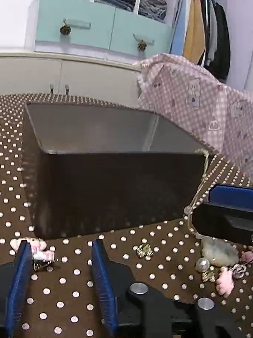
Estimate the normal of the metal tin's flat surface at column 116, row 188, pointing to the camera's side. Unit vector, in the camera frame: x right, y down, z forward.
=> x=0.45, y=0.55, z=-0.70
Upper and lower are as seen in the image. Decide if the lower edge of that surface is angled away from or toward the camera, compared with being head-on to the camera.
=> away from the camera
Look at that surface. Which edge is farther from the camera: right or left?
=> the right edge
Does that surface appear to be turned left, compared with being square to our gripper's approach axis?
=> no
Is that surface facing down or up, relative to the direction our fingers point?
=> down
